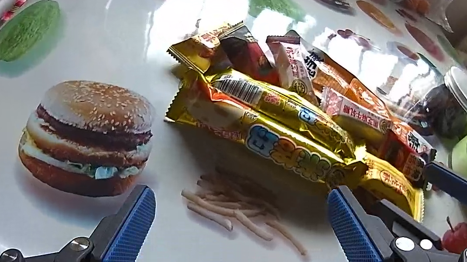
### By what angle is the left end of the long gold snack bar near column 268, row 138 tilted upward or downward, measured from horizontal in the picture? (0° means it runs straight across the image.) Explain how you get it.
Ends: left column 177, row 90; right column 358, row 185
Result: 28° upward.

